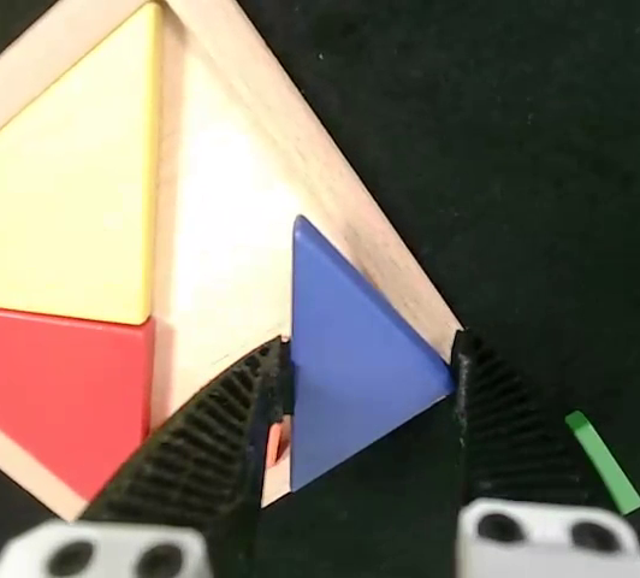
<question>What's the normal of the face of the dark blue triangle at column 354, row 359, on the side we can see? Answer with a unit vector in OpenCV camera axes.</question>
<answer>x=-0.18, y=0.32, z=-0.93</answer>
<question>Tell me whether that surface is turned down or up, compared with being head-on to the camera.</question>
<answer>Down.</answer>
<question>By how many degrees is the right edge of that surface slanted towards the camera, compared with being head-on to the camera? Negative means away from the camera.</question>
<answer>8</answer>
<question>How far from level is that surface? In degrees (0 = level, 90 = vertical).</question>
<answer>13°.</answer>
